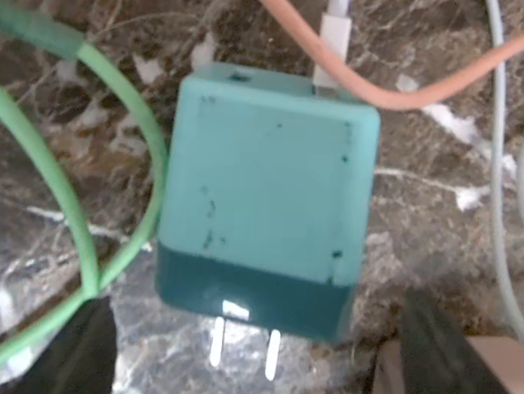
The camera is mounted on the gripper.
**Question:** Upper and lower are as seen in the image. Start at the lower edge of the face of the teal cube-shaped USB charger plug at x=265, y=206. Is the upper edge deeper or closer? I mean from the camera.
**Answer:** Closer

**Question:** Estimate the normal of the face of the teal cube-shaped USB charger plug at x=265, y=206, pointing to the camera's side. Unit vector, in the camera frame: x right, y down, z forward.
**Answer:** (-0.04, 0.35, -0.93)

